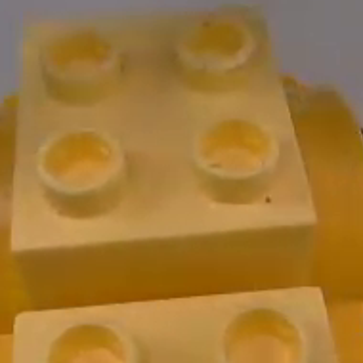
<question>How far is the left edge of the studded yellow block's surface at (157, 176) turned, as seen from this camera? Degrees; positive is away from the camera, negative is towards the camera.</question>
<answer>5</answer>
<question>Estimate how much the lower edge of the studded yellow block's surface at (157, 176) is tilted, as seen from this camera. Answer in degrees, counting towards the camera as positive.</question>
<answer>32</answer>
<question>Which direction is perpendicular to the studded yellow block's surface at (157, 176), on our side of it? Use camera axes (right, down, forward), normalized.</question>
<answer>(-0.05, -0.52, -0.85)</answer>
